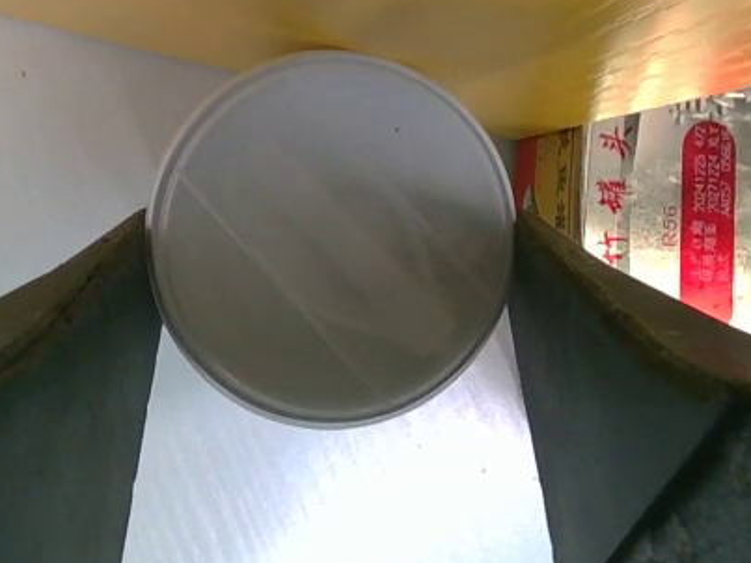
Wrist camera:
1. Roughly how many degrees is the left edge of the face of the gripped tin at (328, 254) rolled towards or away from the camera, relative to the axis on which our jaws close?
5 deg towards.
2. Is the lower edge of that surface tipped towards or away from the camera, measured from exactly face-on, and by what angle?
5 deg away.
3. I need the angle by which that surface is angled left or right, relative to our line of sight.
3 deg right.
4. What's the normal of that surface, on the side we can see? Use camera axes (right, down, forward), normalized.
x=0.12, y=0.12, z=-0.98
